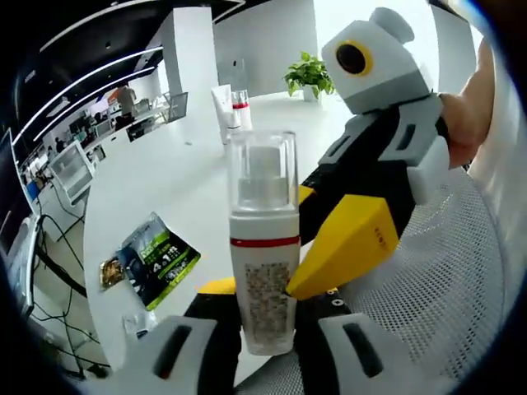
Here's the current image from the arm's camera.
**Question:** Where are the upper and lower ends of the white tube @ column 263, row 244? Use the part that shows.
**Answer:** column 265, row 131 and column 262, row 355

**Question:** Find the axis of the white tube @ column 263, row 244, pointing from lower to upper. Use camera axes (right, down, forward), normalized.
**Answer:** x=0.02, y=-1.00, z=-0.08

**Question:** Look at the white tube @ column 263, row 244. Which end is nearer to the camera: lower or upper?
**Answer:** Upper

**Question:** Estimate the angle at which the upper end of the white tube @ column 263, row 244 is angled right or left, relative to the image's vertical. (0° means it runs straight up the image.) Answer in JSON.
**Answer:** {"direction": "right", "degrees": 1}

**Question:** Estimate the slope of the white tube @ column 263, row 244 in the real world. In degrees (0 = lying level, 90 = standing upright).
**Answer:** 54 deg

